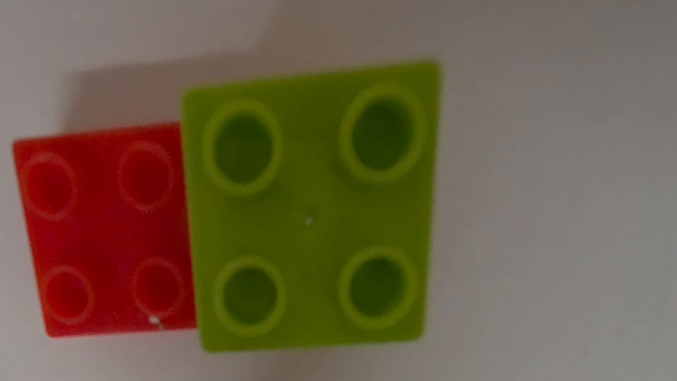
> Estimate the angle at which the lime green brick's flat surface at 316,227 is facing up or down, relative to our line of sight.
5° up
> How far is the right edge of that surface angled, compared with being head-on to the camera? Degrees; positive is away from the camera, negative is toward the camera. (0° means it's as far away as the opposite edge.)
9
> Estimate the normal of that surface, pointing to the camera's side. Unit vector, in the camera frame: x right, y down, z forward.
x=0.19, y=-0.13, z=-0.97
